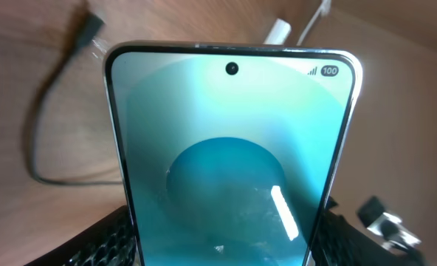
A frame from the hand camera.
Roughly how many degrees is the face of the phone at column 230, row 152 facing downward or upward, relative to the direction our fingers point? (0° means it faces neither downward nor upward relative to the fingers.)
2 deg upward.

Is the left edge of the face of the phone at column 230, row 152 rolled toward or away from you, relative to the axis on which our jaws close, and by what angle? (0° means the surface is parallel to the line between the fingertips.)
0 deg.

